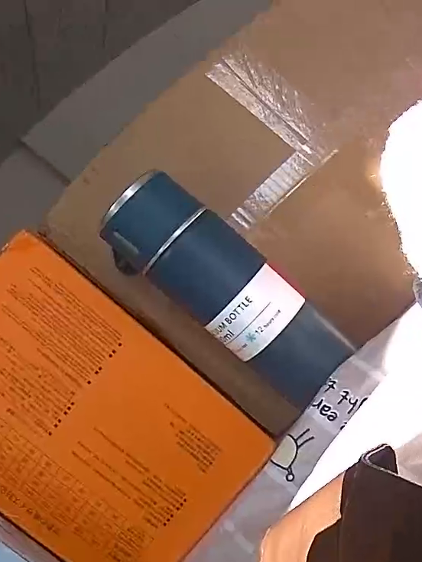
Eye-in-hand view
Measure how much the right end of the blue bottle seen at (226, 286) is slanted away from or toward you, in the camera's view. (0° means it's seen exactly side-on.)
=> Away by 2°.
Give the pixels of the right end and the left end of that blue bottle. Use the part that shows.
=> (331, 381) and (120, 195)
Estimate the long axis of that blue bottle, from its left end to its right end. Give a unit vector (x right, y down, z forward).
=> (0.74, 0.67, 0.01)
